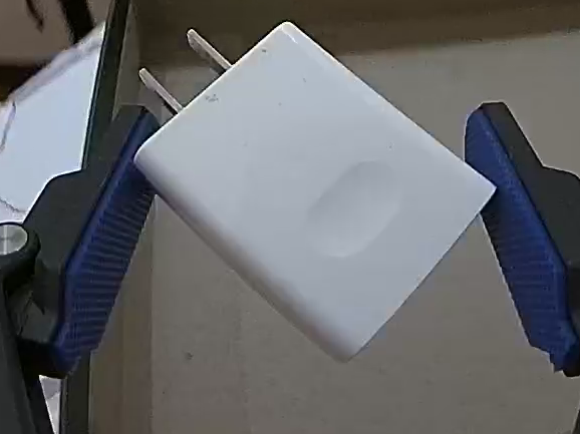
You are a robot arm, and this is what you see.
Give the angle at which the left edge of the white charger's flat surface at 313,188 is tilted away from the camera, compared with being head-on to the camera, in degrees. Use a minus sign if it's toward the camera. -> -2
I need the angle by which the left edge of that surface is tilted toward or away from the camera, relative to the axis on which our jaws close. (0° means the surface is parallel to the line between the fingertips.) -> Toward by 1°.
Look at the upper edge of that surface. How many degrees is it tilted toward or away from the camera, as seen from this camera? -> Away by 13°.
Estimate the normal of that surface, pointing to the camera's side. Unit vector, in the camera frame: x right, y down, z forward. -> x=0.01, y=-0.17, z=-0.98
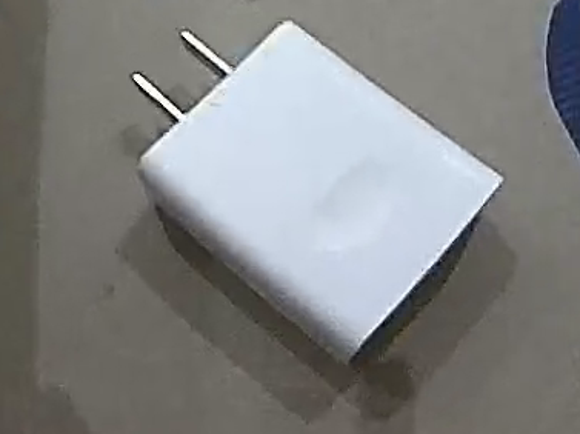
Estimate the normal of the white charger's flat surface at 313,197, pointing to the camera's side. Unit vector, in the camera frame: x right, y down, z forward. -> x=0.02, y=-0.26, z=-0.97
